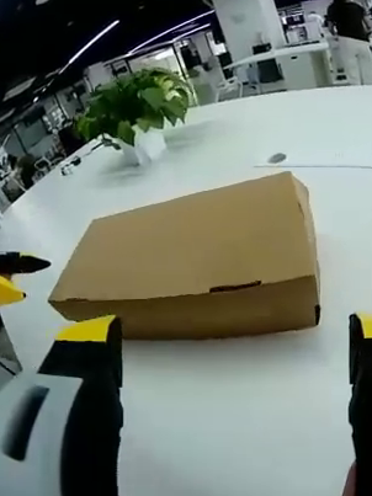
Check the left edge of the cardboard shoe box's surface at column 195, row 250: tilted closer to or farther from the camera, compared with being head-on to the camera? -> farther
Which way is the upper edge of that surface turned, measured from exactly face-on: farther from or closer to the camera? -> farther
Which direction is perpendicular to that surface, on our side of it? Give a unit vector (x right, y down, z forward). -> [-0.41, -0.67, -0.62]
